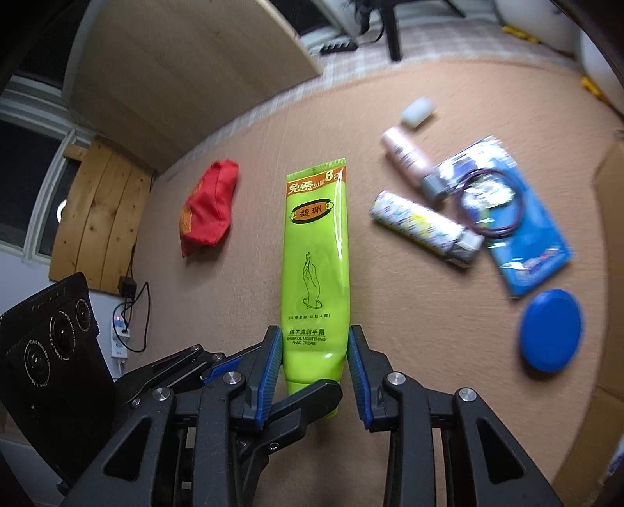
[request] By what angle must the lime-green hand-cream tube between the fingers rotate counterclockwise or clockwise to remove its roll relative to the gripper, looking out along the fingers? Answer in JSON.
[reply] {"turn": "CCW", "degrees": 1}
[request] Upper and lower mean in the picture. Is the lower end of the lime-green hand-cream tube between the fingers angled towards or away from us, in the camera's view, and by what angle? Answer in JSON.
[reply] {"direction": "towards", "degrees": 11}
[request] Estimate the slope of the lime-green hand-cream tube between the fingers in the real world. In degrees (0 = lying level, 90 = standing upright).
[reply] 2°.
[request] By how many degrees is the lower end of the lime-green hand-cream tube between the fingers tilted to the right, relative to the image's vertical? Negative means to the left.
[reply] -1
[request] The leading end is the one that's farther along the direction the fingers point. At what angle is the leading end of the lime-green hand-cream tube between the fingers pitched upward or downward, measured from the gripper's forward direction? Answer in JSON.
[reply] {"direction": "up", "degrees": 65}
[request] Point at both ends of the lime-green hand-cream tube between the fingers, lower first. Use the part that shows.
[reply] [313, 395] and [317, 157]
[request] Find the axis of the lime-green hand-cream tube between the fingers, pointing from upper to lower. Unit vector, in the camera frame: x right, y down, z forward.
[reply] x=-0.02, y=0.97, z=-0.25
